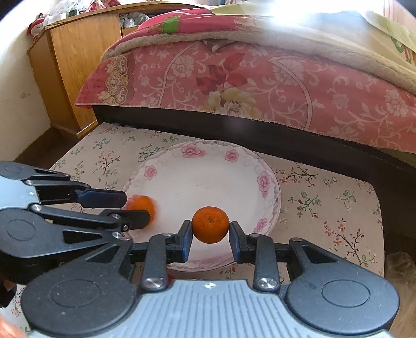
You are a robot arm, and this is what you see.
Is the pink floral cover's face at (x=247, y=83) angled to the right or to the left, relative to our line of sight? To the left.
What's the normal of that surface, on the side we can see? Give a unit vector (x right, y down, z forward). (-0.46, 0.36, -0.82)
